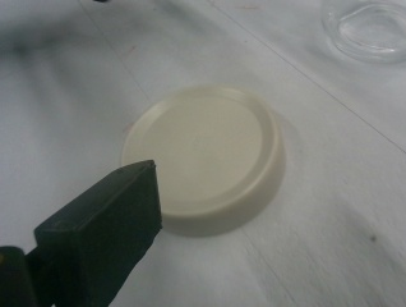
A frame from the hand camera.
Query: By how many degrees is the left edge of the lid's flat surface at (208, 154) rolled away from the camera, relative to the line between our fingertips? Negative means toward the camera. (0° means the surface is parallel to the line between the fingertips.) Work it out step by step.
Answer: Normal (right, down, forward): (-0.28, -0.54, -0.79)
Line between the fingertips: (0.97, 0.01, -0.23)
Result: 5
